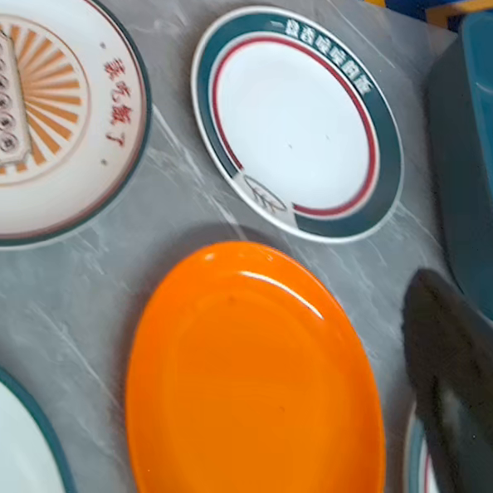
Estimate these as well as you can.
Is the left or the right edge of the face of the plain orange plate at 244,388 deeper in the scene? the right edge
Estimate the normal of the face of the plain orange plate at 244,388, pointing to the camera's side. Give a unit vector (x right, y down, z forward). [0.47, -0.26, -0.84]
